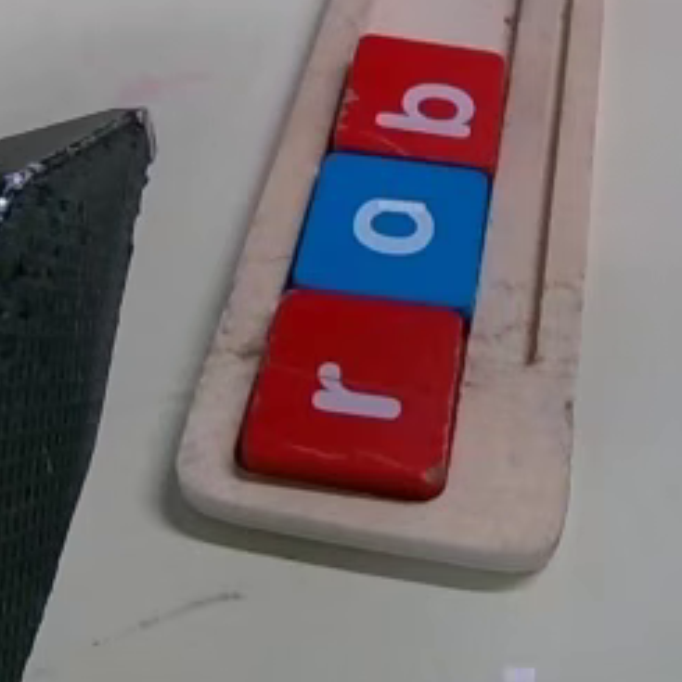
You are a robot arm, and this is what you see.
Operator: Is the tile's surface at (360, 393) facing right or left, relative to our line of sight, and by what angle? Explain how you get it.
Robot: Normal (right, down, forward): (0.02, -0.54, -0.84)
Result: 2 degrees right.
